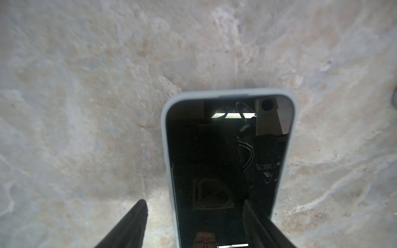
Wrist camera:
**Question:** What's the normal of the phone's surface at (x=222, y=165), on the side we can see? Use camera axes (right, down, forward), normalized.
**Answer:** [0.09, 0.30, -0.95]

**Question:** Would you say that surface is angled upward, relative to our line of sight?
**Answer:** no

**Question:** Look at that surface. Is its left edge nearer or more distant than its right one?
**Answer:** nearer

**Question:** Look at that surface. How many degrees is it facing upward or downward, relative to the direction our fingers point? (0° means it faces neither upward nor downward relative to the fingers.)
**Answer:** up by 8°

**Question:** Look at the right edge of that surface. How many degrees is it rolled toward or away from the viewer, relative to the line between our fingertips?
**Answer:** away by 3°

